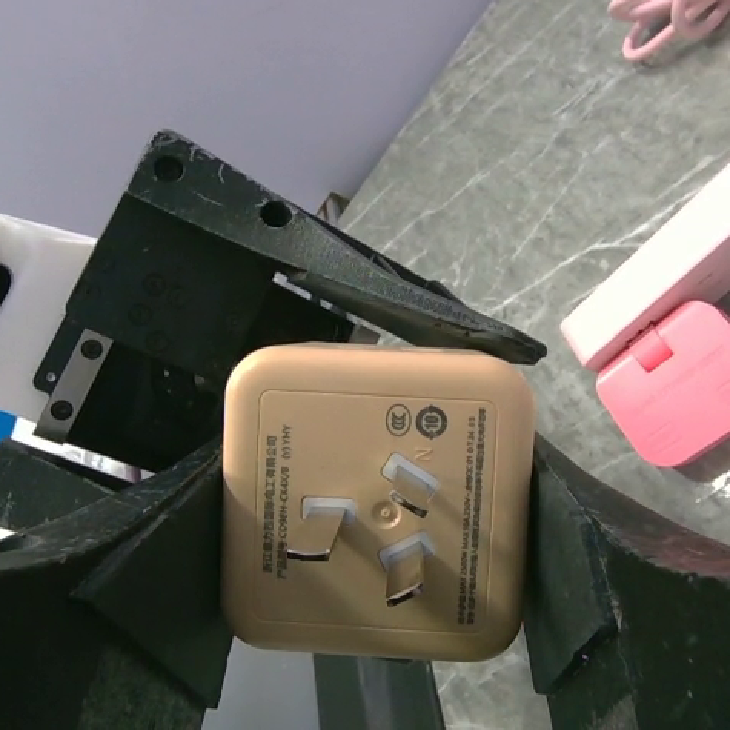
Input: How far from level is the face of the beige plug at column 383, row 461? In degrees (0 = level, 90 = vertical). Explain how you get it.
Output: Normal (right, down, forward): [-0.09, 0.01, -1.00]
Up: [-0.82, -0.31, -0.48]
Result: 57°
